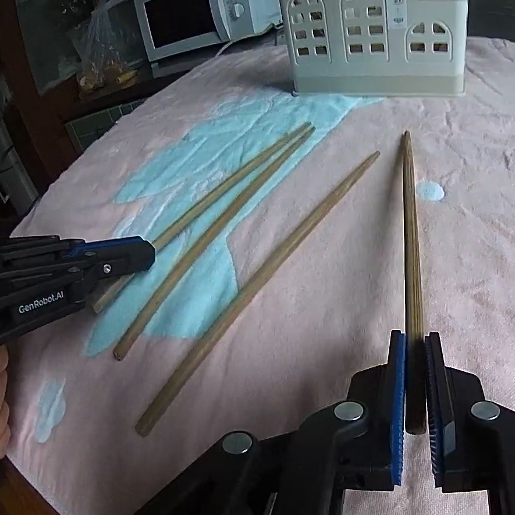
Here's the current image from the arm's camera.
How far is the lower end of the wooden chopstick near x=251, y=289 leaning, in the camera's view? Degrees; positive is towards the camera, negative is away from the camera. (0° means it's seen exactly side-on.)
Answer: 22
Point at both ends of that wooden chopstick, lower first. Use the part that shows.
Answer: x=139, y=434 and x=379, y=153
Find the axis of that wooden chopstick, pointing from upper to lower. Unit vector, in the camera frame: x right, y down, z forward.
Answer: (-0.65, 0.68, -0.35)
